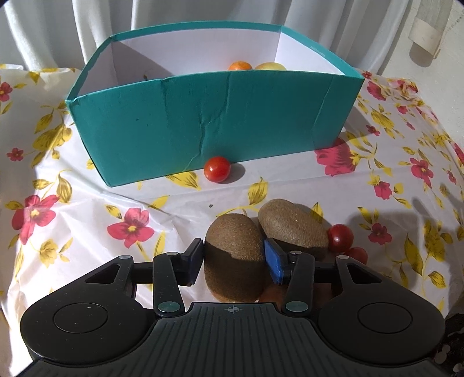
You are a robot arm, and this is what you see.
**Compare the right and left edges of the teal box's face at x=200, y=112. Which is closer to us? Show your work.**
Normal (right, down, forward): x=0.30, y=0.80, z=-0.53
Result: left

